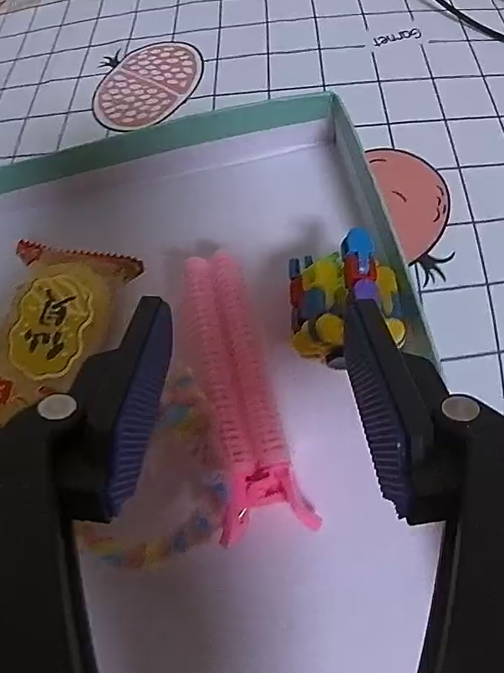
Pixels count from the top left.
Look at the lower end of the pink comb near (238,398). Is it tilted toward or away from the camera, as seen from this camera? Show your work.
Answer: Ends: lower (277,539); upper (203,255)
Axis, upper to lower (right, down, forward): x=0.24, y=0.90, z=-0.36
Result: toward the camera
